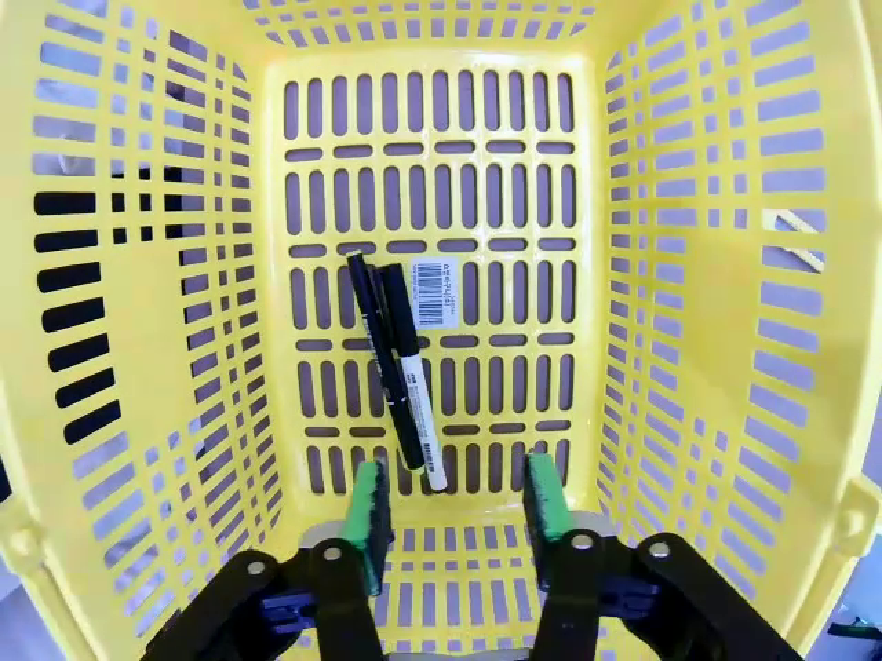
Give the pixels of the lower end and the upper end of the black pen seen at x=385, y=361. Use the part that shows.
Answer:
x=418, y=468 and x=353, y=253
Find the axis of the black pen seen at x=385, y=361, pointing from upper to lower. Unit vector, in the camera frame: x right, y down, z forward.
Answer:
x=0.25, y=0.94, z=0.23
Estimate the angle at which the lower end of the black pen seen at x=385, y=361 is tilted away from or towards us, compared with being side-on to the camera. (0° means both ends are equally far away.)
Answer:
16° away
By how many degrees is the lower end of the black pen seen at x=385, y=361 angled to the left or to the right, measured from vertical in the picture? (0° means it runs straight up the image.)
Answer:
17° right
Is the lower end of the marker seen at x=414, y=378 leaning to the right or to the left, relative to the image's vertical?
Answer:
right
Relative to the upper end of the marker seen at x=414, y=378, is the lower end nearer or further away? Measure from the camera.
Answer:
further away
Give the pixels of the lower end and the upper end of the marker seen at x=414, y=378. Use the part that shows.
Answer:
x=440, y=491 and x=389, y=265
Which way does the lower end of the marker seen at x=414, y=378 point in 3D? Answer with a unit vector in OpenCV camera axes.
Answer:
x=0.20, y=0.96, z=0.18
